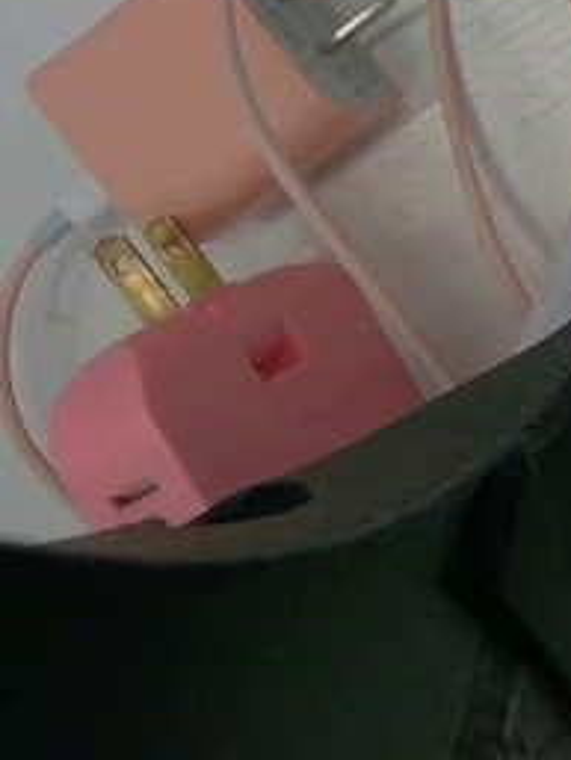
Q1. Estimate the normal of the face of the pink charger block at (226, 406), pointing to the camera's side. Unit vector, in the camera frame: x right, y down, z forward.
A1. x=0.69, y=-0.43, z=-0.58

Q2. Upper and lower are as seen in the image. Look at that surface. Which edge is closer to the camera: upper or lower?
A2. The lower edge

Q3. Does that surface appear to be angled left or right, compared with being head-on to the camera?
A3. Right

